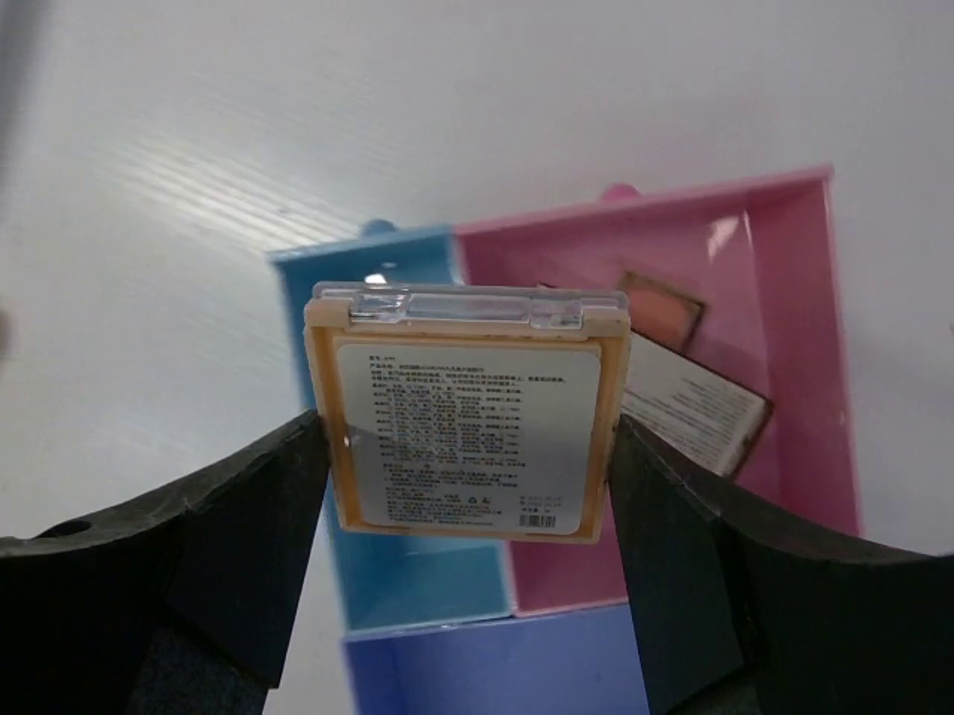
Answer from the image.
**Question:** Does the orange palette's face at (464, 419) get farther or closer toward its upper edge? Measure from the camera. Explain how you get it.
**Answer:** Normal (right, down, forward): [-0.09, 0.50, -0.86]
Result: closer

